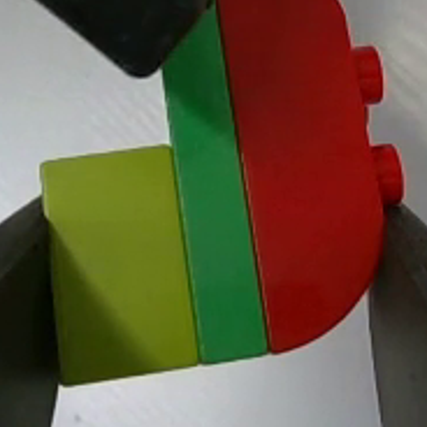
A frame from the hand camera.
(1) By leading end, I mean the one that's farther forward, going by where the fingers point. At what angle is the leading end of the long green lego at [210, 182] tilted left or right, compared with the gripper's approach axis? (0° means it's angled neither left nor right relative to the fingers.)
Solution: left by 9°
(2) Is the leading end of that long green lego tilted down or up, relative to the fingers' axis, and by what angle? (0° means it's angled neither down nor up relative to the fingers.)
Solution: up by 25°
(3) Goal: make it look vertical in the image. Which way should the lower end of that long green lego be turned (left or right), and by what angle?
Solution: turn it left by 8°
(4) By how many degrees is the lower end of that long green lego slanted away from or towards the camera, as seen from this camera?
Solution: towards the camera by 11°
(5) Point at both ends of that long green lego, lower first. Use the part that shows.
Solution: [234, 359] and [187, 11]
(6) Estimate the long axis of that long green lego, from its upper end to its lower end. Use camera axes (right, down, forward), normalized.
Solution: x=0.13, y=0.98, z=-0.15
